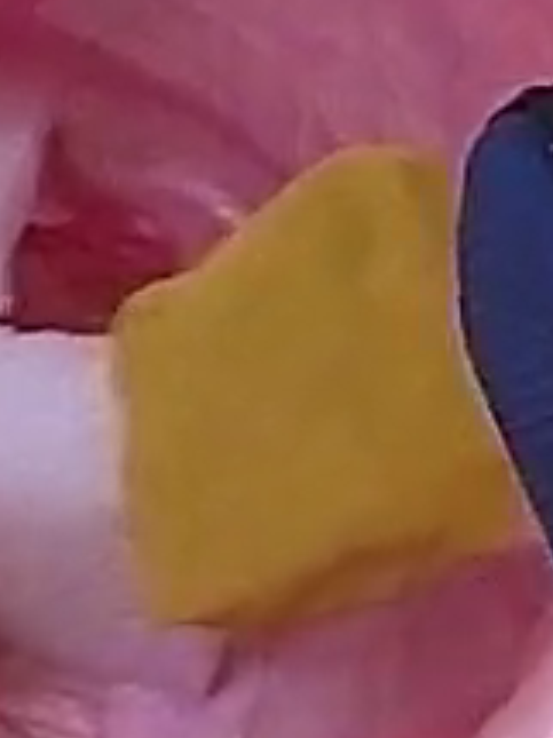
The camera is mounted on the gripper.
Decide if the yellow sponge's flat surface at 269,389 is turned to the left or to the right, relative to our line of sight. Left
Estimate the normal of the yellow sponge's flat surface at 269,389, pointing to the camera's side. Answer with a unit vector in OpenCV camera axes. (-0.80, 0.04, -0.60)
